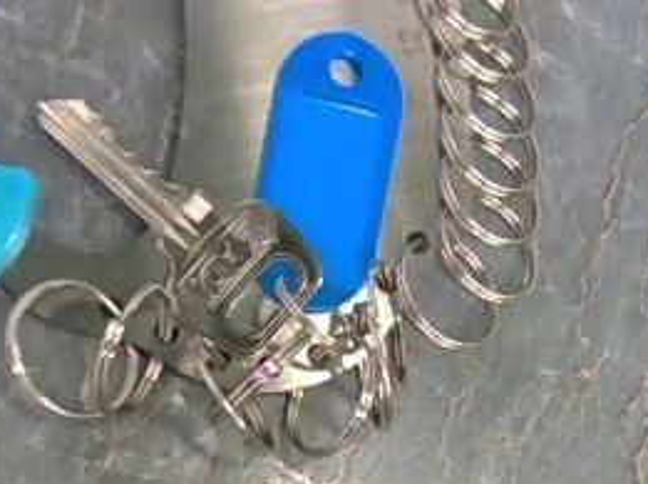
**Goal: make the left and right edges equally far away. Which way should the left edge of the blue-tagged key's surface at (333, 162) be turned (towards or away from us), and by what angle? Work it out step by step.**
Normal (right, down, forward): [0.09, -0.29, -0.95]
Result: turn it away from us by 6°

